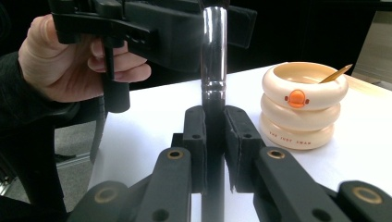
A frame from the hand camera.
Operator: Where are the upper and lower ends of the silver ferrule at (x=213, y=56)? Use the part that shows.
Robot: (x=216, y=6) and (x=212, y=101)
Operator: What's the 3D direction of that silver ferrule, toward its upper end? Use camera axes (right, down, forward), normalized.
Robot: (0.04, -1.00, -0.04)
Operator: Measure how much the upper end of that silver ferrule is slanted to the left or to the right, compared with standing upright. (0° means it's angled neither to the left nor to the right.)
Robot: 7° to the right
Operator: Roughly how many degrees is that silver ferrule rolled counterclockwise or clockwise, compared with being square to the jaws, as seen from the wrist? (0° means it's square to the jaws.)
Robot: 2° clockwise
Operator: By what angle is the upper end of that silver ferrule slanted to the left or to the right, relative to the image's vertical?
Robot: 2° to the right
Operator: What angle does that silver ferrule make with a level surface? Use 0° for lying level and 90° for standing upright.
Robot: 60°
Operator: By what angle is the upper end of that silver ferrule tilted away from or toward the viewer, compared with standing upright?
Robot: 29° away from the viewer
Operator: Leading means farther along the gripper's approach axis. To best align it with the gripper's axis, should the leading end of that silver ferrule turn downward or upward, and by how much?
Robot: turn it 74° downward
